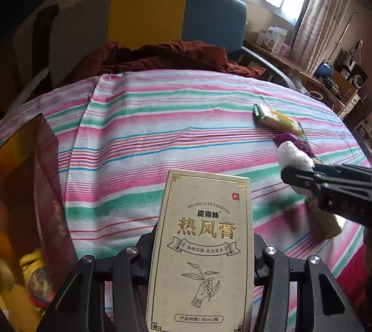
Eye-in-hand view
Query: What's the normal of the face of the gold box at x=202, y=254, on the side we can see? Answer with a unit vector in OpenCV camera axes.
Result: x=0.00, y=-0.63, z=-0.78
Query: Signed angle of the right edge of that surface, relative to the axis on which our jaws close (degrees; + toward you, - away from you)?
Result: -4
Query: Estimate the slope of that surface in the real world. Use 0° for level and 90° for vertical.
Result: 8 degrees
